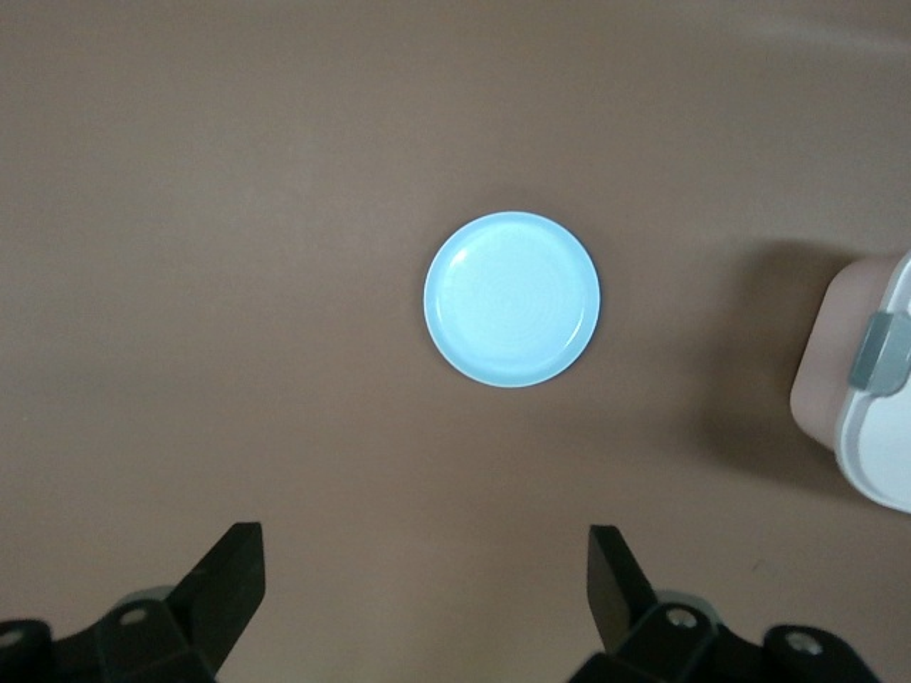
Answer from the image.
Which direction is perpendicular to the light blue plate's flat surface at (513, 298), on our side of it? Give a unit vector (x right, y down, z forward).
(-0.08, 0.15, -0.99)

